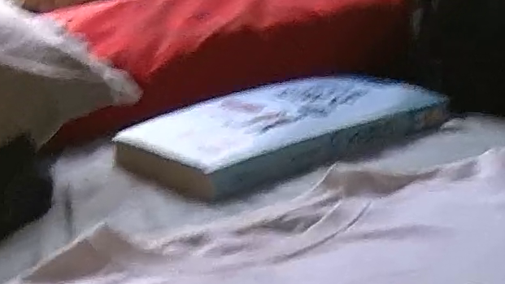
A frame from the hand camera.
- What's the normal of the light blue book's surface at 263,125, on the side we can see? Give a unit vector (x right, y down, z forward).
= (-0.06, -0.95, -0.31)
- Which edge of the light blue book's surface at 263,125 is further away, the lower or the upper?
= the upper edge
